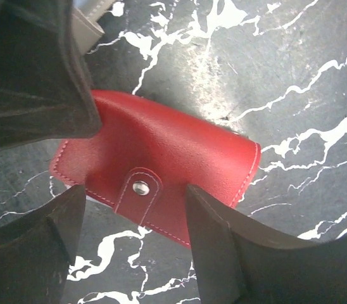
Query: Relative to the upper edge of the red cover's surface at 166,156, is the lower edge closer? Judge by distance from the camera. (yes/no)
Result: No.
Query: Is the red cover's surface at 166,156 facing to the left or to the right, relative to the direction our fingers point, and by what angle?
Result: Left by 10°.
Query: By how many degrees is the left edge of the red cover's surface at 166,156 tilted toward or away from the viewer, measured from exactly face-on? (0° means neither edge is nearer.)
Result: Away by 2°.
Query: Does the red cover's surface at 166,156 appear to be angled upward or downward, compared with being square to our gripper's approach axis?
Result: Up.
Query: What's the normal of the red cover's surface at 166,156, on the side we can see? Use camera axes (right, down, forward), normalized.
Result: [0.00, 0.20, -0.98]
